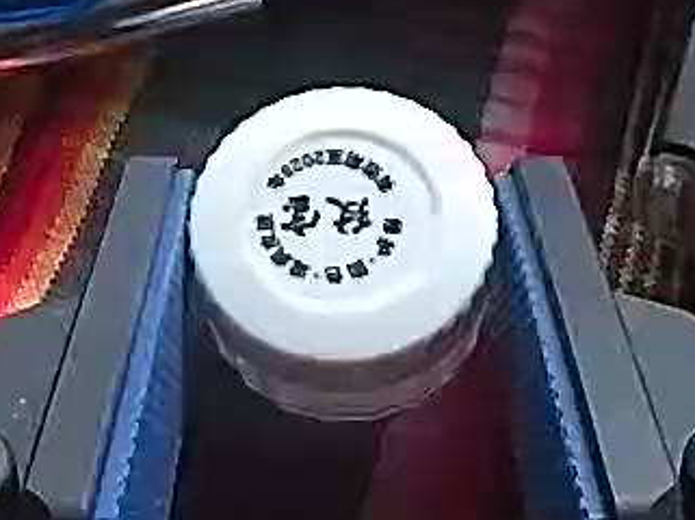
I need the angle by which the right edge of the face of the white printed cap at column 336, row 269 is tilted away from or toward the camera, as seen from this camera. 4° toward
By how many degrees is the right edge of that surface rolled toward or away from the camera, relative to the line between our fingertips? 4° toward
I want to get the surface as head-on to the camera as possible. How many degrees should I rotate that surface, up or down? Turn it 21° down
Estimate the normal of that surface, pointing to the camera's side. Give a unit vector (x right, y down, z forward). x=-0.06, y=-0.37, z=-0.93
